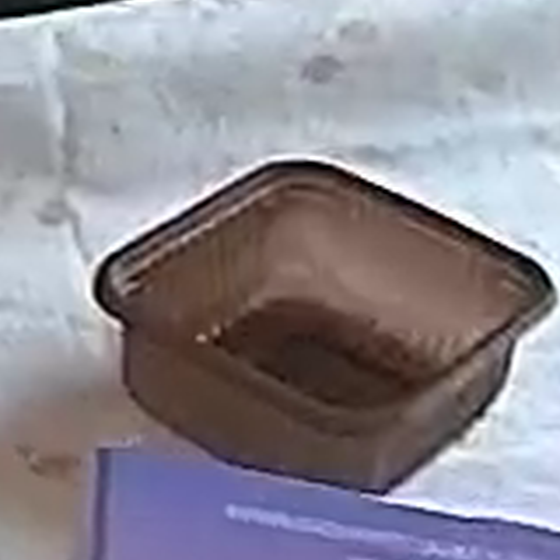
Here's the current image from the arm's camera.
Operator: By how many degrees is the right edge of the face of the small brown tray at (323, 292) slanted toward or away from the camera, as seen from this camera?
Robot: 8 degrees away from the camera
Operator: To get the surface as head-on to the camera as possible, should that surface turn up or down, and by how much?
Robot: turn it 51 degrees down
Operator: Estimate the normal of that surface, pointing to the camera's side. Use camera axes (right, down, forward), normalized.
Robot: [0.08, -0.78, -0.63]
